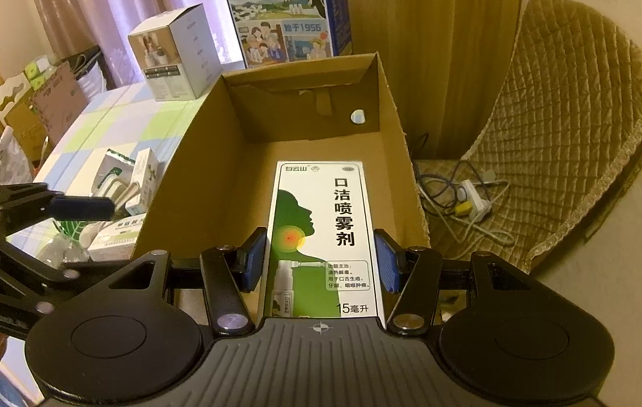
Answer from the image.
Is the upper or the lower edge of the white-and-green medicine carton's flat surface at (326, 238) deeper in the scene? Upper.
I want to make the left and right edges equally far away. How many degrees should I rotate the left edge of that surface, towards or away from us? 0 deg.
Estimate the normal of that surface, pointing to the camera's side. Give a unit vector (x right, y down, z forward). x=-0.01, y=-0.54, z=-0.84
